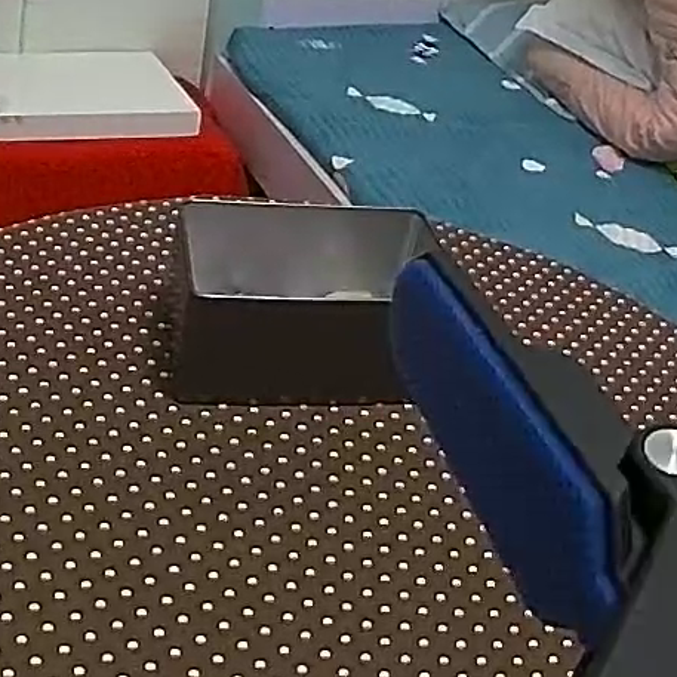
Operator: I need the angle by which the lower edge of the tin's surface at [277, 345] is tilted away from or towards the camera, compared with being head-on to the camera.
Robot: away by 38 degrees
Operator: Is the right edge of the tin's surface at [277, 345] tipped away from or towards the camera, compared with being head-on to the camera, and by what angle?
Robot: away by 11 degrees
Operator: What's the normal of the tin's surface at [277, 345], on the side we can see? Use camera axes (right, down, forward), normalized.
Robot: x=0.20, y=0.60, z=-0.77
